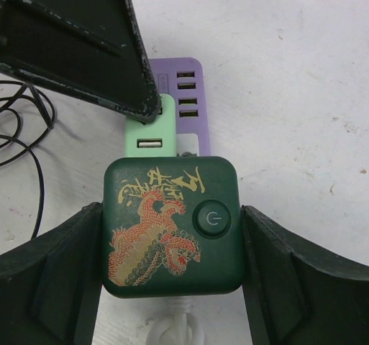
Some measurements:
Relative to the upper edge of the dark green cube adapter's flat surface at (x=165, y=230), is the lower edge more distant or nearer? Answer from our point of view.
nearer
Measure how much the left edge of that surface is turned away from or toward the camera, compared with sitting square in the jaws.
toward by 1°
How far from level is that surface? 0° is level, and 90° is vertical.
1°
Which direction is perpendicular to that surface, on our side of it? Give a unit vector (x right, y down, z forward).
(0.04, -0.32, -0.95)
